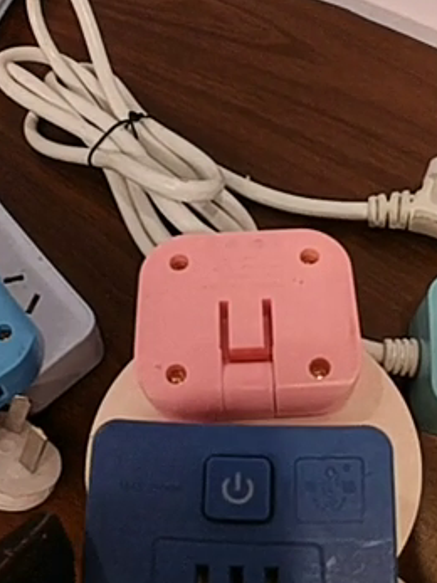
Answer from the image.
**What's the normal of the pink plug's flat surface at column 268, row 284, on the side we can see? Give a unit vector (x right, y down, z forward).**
x=-0.10, y=-0.44, z=-0.89

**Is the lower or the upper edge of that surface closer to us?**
the lower edge

